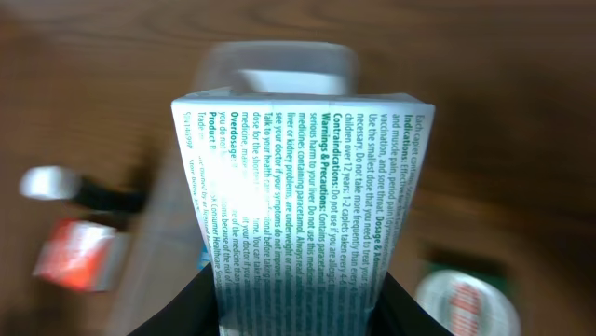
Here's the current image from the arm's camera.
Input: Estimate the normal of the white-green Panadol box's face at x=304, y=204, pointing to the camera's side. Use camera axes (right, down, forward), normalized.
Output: x=-0.05, y=0.29, z=-0.95
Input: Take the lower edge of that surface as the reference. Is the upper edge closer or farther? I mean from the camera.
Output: closer
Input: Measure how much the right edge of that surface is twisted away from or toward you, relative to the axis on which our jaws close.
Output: 3 degrees toward me
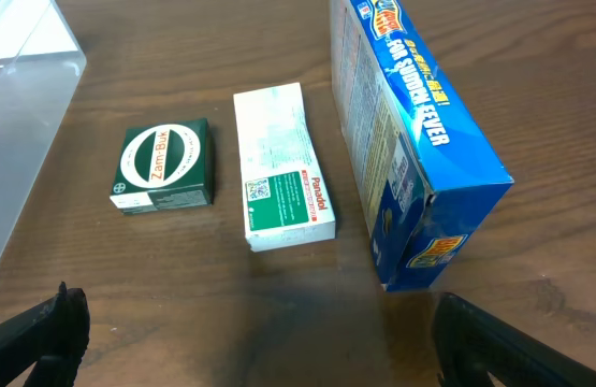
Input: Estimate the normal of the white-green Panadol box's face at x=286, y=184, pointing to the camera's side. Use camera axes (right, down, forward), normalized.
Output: x=-0.07, y=-0.50, z=-0.86
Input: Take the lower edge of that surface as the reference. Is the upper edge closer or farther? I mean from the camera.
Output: farther
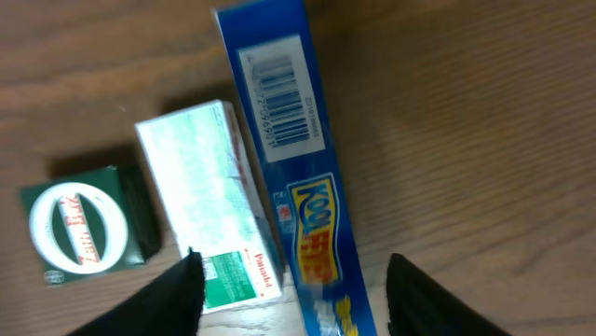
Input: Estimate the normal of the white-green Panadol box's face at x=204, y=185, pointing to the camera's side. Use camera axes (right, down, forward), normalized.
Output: x=-0.06, y=0.14, z=-0.99
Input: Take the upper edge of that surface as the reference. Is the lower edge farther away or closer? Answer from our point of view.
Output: farther away
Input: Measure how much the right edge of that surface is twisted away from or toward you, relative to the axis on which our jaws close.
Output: 4 degrees toward me
